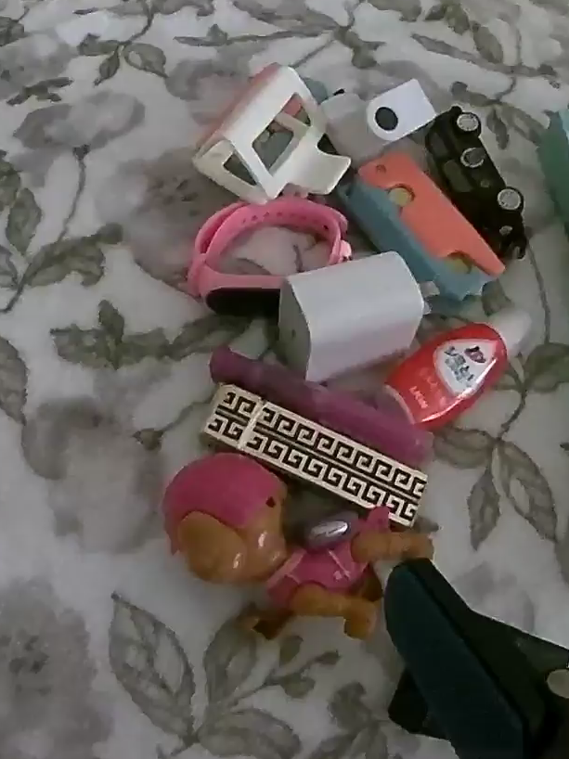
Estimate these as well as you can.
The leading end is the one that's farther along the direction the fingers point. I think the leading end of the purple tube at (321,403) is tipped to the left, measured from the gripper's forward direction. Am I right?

yep

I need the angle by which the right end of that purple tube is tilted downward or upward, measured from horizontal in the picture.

down by 23°

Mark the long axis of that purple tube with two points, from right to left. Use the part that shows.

(430,451) and (210,358)

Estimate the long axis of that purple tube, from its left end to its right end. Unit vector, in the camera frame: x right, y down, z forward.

(0.92, 0.38, -0.07)

